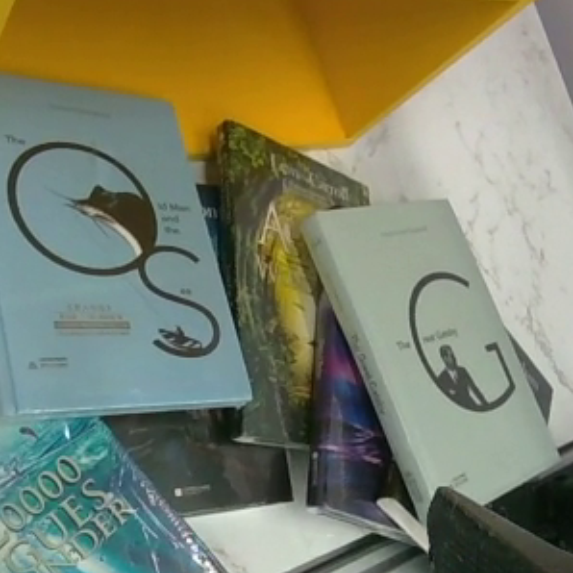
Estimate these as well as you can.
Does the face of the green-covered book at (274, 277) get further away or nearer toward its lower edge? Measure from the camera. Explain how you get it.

Normal (right, down, forward): (0.70, -0.32, -0.64)
Result: Nearer.

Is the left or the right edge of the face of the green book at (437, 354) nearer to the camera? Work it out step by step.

Normal (right, down, forward): (0.60, -0.41, -0.68)
Result: Left.

